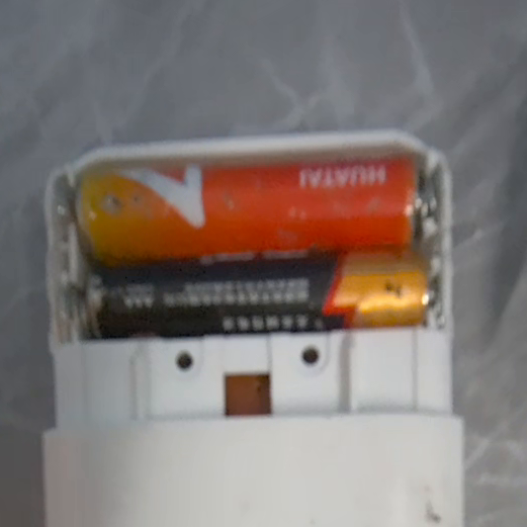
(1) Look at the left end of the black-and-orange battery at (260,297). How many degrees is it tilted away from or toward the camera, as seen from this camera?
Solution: Away by 4°.
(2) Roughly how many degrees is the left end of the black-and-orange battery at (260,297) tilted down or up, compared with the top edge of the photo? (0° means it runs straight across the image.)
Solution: Down by 3°.
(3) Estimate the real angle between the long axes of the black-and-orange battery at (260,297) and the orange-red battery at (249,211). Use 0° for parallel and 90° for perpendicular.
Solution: 2°.
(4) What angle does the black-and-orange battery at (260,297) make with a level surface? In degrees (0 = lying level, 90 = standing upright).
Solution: 9°.
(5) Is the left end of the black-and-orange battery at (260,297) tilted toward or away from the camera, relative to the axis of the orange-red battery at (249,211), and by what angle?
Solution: Away by 2°.
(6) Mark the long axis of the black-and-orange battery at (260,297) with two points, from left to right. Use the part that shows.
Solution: (89,304) and (430,289)
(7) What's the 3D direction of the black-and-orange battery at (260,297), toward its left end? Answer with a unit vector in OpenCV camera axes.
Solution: [-1.00, 0.04, 0.06]
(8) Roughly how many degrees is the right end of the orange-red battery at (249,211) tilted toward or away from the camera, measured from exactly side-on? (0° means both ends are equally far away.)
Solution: Toward by 3°.
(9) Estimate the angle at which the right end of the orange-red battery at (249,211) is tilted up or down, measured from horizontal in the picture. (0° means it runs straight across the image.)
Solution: Up by 2°.
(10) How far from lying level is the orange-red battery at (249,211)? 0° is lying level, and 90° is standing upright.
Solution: 11°.
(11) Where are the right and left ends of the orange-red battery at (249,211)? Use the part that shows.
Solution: (418,206) and (79,216)
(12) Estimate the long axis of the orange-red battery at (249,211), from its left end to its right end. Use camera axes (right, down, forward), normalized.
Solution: [1.00, -0.03, -0.04]
